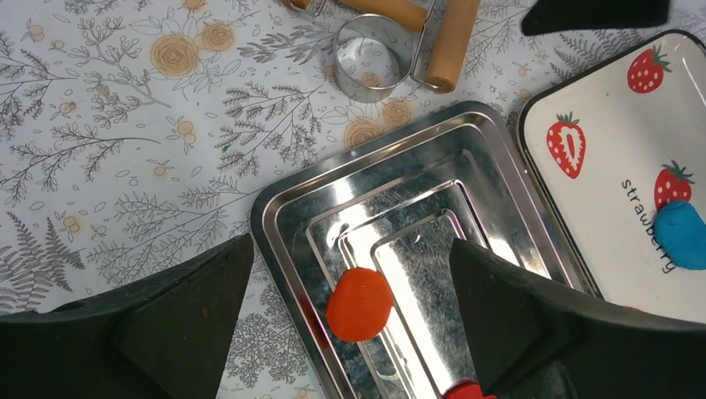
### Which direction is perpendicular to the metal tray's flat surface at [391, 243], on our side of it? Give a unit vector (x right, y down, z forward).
(0.17, -0.11, -0.98)

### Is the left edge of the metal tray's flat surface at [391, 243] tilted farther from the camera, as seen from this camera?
nope

